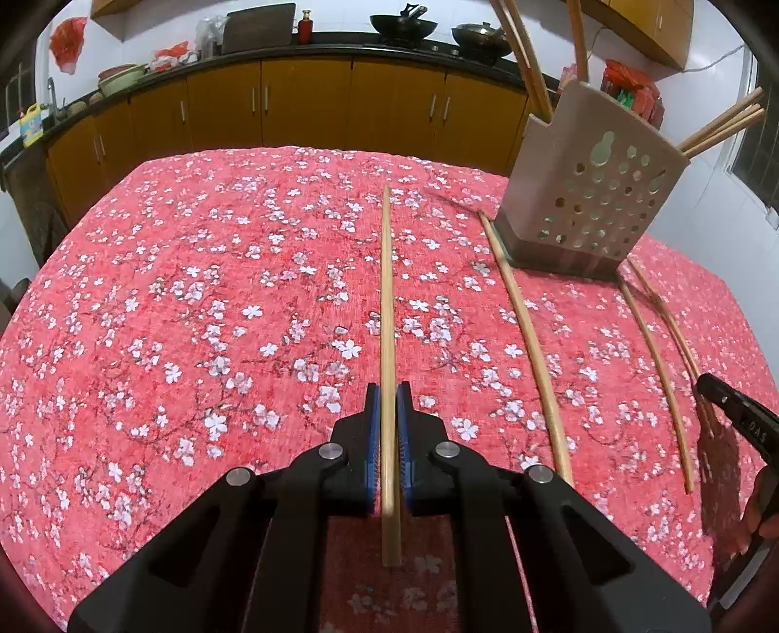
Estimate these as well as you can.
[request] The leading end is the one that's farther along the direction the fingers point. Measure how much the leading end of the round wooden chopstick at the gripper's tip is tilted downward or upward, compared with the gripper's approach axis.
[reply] 34° upward
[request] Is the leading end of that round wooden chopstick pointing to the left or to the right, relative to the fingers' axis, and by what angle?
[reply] 1° to the left
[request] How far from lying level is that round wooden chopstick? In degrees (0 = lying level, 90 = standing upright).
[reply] 2°
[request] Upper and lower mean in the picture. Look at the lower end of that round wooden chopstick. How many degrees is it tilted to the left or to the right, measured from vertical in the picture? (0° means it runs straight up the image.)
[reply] 1° to the right
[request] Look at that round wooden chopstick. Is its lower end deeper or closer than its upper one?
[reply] Closer
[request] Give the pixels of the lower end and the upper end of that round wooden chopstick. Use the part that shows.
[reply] (391, 567) and (385, 185)
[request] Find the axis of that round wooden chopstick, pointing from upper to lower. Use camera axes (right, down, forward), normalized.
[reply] (0.02, 0.76, -0.65)
